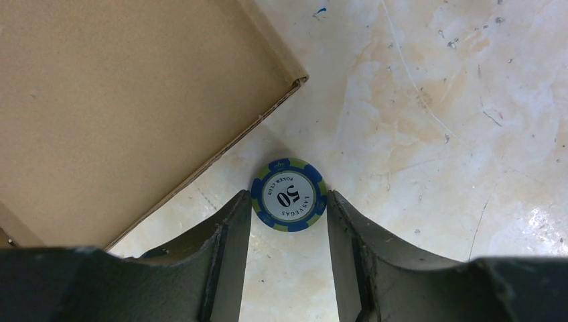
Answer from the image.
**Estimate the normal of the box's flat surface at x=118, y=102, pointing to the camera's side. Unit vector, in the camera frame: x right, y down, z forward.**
[-0.10, 0.23, -0.97]

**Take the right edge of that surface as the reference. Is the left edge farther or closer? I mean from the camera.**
Farther.

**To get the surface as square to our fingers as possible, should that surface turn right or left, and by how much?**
Turn it right by 6°.

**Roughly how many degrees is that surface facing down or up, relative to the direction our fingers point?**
Up by 36°.

